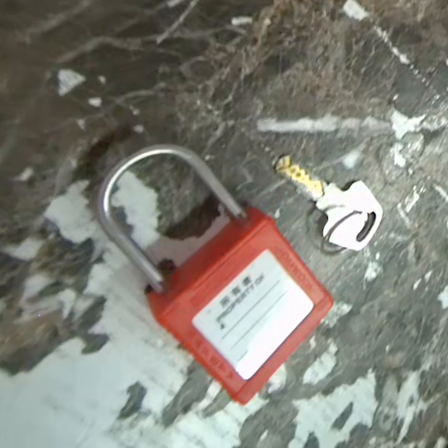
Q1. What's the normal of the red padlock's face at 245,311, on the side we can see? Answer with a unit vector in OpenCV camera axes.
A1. (0.26, 0.23, -0.94)

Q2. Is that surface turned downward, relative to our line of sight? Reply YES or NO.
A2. YES

